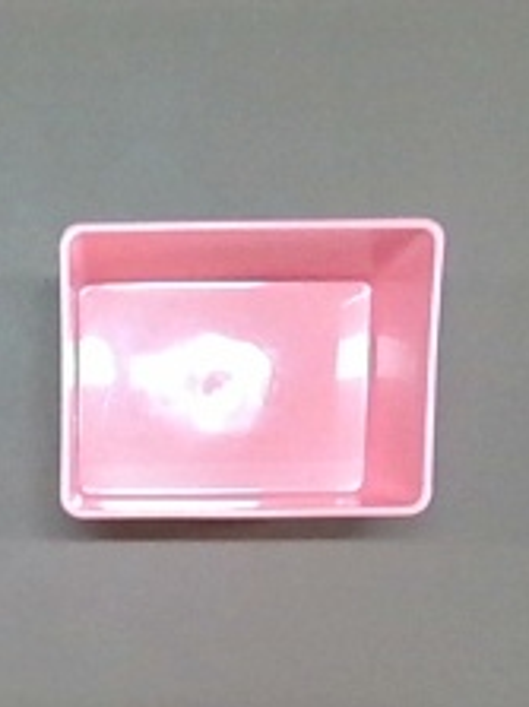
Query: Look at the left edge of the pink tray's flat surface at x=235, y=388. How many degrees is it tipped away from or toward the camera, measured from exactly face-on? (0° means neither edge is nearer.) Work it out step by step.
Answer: Normal (right, down, forward): x=0.18, y=-0.10, z=-0.98
Result: 9 deg toward the camera
